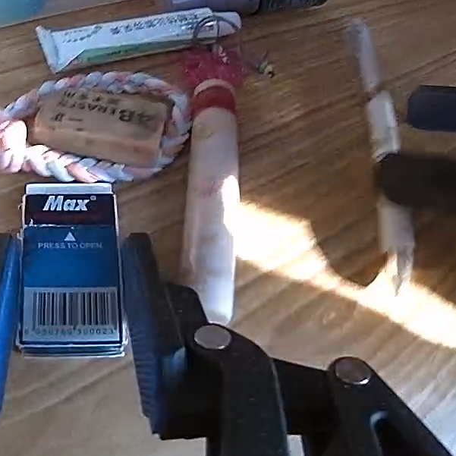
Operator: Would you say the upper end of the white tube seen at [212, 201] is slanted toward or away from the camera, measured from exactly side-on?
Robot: Away from the camera.
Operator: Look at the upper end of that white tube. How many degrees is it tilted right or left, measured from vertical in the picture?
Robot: 2° right.
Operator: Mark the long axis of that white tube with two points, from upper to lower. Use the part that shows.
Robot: [213, 79] and [205, 324]
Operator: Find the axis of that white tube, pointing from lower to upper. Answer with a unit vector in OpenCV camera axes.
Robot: x=0.01, y=-0.87, z=0.50
